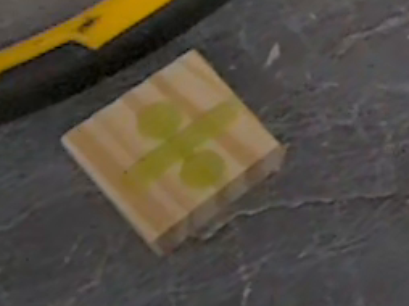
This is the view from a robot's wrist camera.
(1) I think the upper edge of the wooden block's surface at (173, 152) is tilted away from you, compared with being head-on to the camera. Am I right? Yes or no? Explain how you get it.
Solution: Normal (right, down, forward): [-0.13, -0.30, -0.95]
Result: yes
